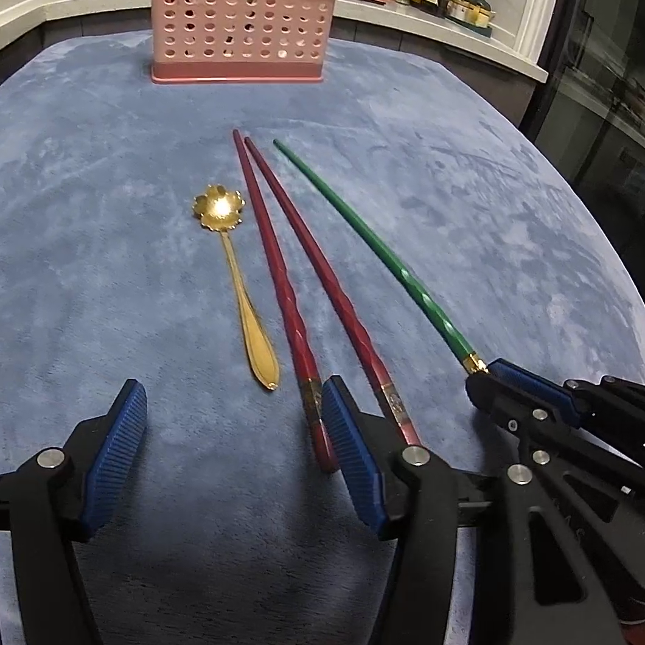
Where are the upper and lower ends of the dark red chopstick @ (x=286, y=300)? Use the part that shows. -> (x=235, y=129) and (x=329, y=473)
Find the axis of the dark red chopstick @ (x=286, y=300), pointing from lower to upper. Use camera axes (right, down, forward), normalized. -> (-0.27, -0.84, 0.47)
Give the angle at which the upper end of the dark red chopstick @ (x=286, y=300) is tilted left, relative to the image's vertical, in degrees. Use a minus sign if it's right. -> 15
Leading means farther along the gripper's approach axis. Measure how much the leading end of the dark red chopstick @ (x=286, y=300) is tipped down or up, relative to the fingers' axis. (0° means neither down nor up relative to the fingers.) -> up by 37 degrees
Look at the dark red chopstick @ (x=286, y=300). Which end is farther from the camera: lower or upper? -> upper
